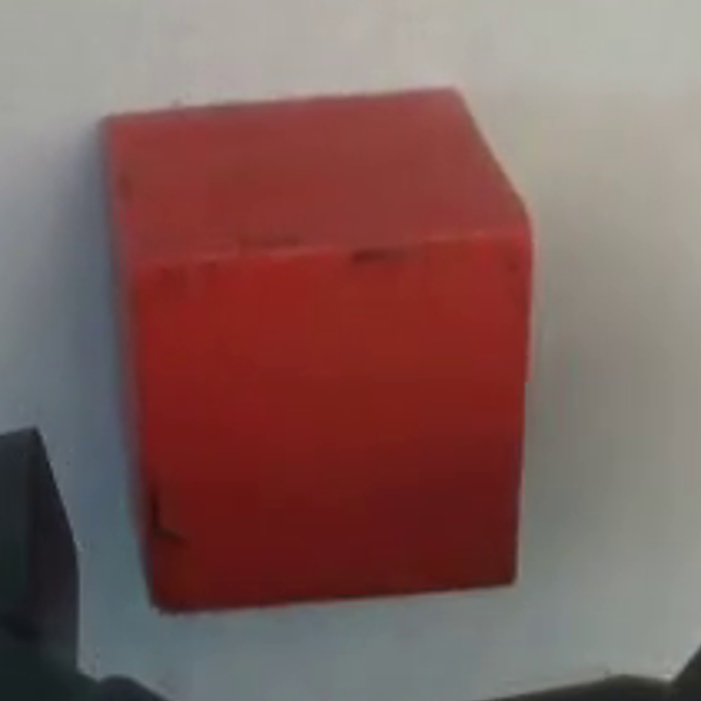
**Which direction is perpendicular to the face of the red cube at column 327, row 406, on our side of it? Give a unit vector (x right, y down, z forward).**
[0.16, 0.44, -0.88]

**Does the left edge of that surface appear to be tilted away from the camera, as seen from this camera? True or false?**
False

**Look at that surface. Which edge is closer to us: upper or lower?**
Upper

